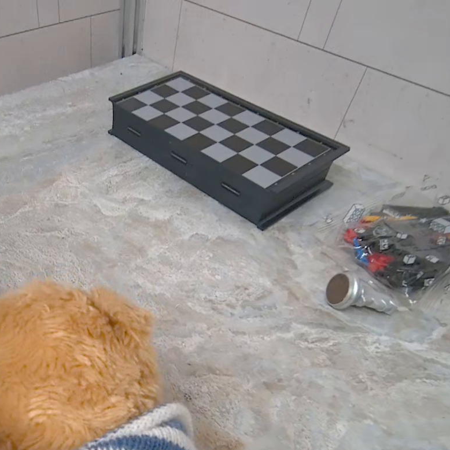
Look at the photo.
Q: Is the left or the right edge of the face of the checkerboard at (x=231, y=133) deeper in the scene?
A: The right edge.
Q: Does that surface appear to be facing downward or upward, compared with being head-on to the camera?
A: Upward.
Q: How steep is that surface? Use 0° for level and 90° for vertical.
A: 0°.
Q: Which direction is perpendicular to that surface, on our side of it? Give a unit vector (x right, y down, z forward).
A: (0.21, -0.80, -0.55)
